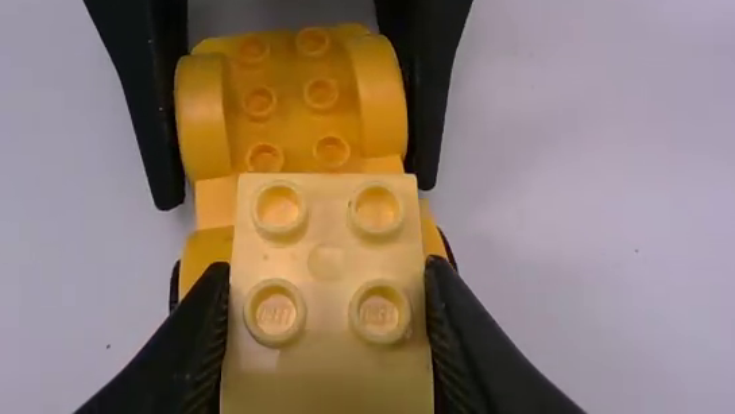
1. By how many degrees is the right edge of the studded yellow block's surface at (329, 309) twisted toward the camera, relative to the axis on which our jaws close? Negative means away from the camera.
-3
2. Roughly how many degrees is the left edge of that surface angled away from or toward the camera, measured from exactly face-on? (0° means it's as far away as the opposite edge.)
3 degrees toward the camera.
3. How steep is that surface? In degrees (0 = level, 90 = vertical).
2 degrees.
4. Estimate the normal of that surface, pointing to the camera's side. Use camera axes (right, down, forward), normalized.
(0.11, -0.27, -0.96)
